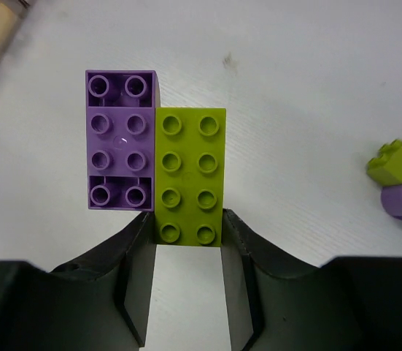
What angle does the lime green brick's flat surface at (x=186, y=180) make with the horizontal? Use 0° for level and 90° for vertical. 14°
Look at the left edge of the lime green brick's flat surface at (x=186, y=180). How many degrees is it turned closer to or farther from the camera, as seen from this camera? farther by 4°
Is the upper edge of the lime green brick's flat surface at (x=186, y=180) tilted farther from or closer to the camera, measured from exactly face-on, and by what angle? closer by 8°
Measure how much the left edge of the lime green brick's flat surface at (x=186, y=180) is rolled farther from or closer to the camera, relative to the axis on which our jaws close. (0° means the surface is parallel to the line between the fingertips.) farther by 3°
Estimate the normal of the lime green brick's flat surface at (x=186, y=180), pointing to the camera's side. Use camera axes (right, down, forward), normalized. (-0.02, 0.12, -0.99)
